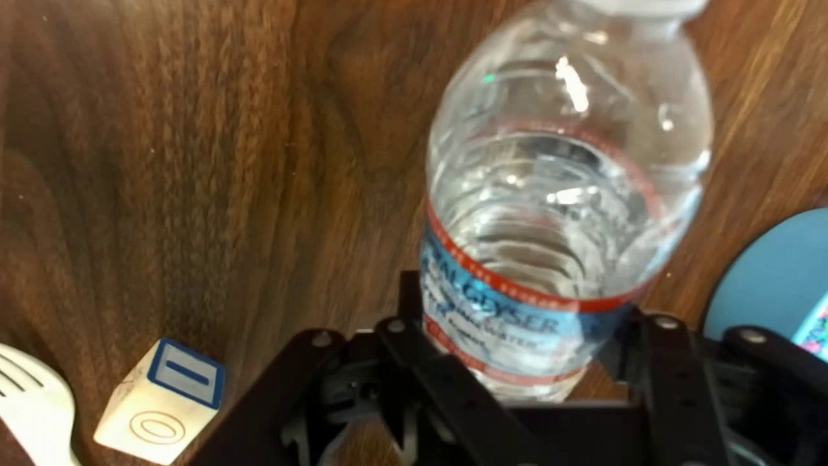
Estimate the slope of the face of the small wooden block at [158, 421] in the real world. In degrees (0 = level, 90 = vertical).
5 degrees
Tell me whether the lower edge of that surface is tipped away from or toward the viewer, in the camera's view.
Away from the viewer
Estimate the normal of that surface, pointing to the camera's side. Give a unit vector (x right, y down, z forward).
(0.26, 0.32, -0.91)
